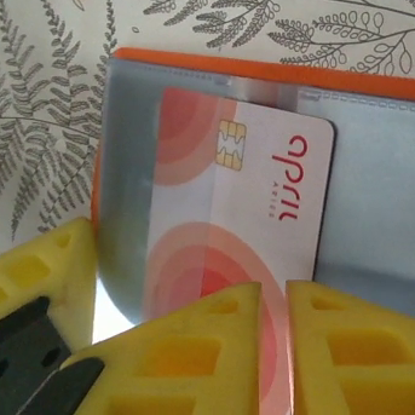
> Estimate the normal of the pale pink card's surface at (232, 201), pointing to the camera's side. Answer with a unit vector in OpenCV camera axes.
x=-0.66, y=0.17, z=-0.74
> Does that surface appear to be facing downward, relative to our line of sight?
Yes
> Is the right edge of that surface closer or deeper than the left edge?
Closer
